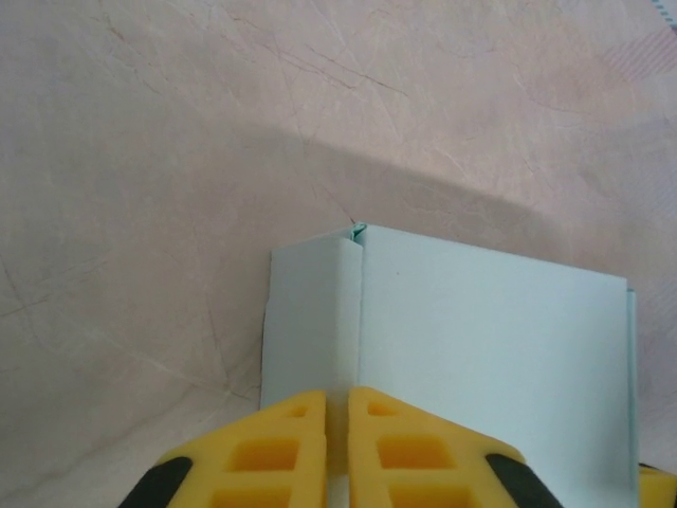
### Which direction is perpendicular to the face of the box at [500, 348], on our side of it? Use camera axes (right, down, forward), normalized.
[0.54, -0.07, -0.84]

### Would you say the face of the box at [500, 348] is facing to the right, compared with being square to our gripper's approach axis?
Yep.

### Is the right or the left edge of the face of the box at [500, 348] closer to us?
The left edge.

